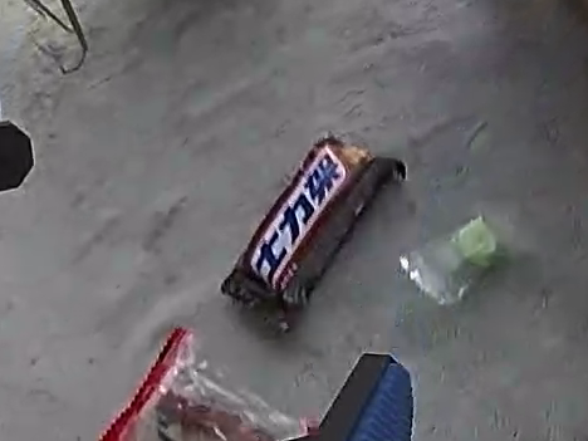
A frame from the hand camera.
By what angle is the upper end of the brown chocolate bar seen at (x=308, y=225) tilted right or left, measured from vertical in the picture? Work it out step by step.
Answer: Ends: upper (x=368, y=135); lower (x=252, y=316)
Result: right by 33°
